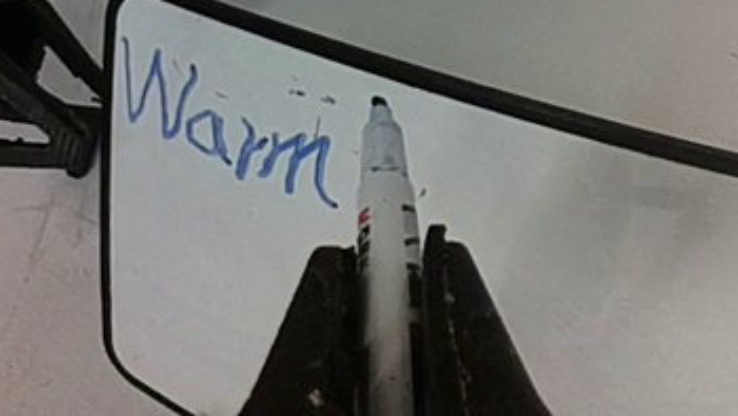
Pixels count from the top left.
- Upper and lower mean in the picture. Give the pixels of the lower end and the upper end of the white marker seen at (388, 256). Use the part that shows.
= (394, 415) and (383, 97)
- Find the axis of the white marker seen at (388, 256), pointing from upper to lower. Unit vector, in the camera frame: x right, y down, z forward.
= [-0.01, 0.50, -0.87]
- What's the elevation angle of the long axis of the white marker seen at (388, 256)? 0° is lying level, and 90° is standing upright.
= 31°
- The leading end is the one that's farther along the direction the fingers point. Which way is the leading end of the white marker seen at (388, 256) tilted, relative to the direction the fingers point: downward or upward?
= Downward
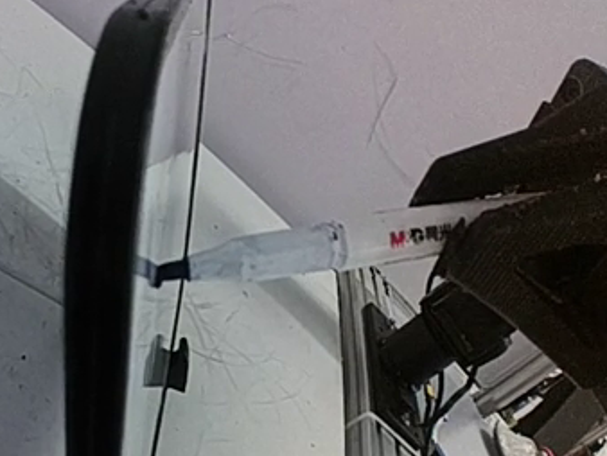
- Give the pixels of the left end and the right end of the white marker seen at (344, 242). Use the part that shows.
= (153, 280) and (536, 204)
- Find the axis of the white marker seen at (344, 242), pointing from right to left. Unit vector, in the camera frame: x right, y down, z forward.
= [-0.94, 0.18, -0.28]
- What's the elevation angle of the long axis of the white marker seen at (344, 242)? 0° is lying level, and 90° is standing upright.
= 46°
